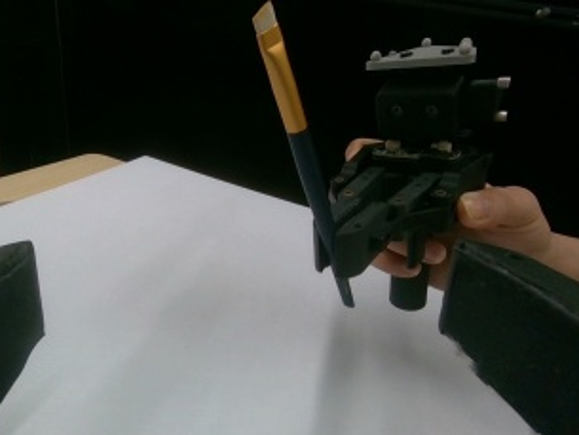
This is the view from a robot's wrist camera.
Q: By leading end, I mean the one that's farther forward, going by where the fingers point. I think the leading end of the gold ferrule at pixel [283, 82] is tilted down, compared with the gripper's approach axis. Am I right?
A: Yes
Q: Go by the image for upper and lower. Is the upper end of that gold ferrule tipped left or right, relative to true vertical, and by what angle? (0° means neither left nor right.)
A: 31° left
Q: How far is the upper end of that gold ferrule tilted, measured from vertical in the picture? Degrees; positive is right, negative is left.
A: -17
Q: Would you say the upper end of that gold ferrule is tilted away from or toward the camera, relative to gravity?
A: Toward
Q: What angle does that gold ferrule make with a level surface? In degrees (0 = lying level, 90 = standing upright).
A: 57°
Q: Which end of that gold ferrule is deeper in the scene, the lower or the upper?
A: Lower
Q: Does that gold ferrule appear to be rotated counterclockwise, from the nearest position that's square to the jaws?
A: Yes
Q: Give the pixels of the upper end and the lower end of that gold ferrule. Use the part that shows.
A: [266, 29] and [298, 132]
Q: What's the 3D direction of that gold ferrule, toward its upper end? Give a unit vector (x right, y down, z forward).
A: [-0.27, -0.78, -0.57]
